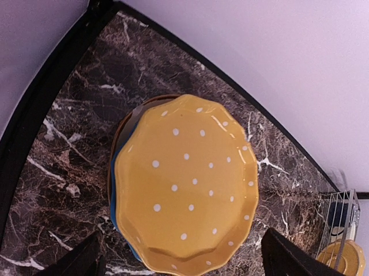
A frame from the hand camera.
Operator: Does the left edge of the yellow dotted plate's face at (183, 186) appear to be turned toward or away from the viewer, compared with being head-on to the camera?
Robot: Toward
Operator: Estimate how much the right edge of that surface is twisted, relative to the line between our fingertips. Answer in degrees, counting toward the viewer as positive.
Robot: -36
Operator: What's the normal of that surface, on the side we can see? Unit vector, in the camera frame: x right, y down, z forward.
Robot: x=0.60, y=-0.14, z=-0.79
